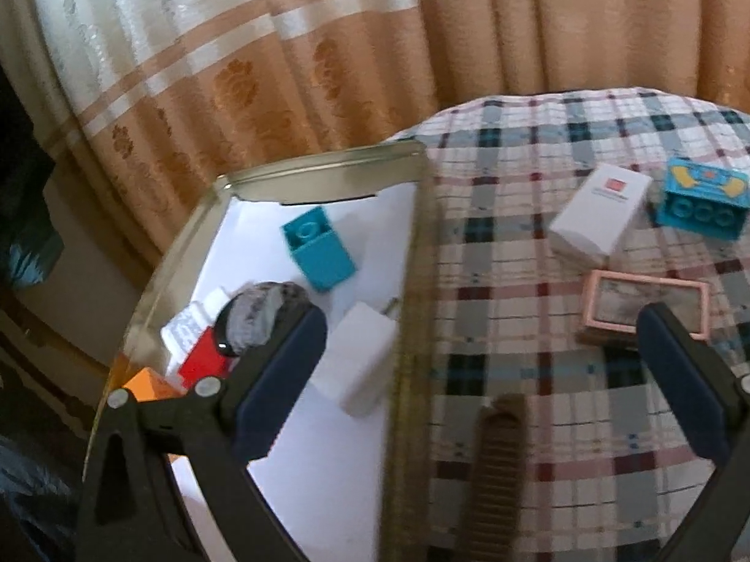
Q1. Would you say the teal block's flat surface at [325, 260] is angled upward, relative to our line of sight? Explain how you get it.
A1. Normal (right, down, forward): (0.38, 0.60, -0.70)
Result: No.

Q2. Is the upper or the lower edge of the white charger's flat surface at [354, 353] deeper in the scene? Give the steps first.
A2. Normal (right, down, forward): (-0.35, -0.62, -0.70)
Result: Upper.

